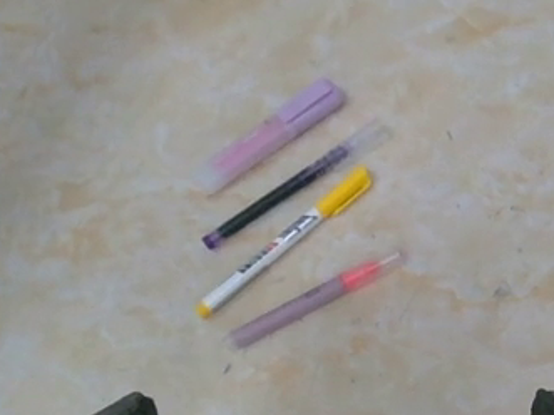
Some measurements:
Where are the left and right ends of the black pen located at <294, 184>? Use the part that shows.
<205, 244> and <384, 125>
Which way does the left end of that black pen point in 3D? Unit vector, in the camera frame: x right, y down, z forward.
[-0.83, 0.56, -0.05]
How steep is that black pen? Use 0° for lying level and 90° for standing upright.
2°
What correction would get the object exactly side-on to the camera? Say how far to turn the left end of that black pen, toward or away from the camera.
Turn it 5° away from the camera
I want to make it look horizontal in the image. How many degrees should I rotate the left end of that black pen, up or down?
Turn it 34° up
